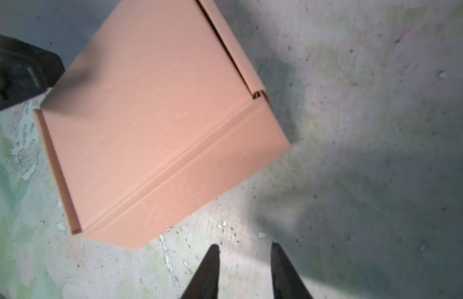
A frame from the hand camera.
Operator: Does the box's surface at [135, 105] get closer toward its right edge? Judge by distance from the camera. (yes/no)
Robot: Yes
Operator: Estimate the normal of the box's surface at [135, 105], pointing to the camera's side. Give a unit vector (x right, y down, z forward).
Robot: [-0.35, -0.06, -0.94]
